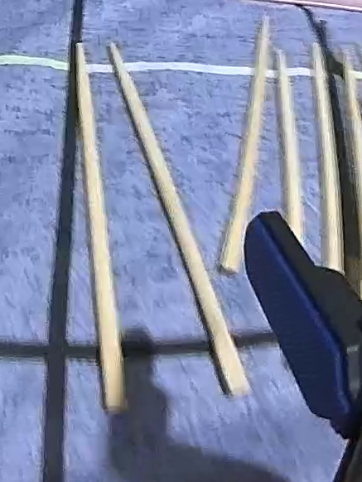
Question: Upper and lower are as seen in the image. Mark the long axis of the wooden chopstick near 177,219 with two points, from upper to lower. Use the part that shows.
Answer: 110,43 and 240,395

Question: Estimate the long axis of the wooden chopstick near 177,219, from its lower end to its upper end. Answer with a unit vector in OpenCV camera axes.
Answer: x=-0.30, y=-0.82, z=0.49

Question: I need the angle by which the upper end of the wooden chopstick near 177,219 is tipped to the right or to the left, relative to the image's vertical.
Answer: 20 deg left

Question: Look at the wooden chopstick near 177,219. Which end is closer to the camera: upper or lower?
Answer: lower

